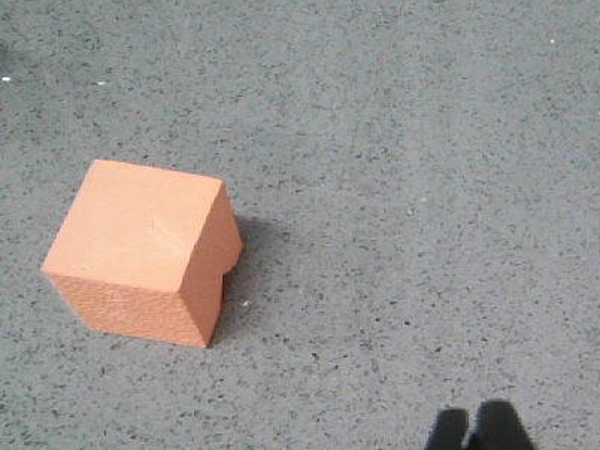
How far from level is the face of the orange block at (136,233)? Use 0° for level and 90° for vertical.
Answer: 1 degree
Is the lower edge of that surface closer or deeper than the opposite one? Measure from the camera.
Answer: closer
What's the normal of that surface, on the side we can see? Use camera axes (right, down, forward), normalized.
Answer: (-0.06, -0.54, -0.84)
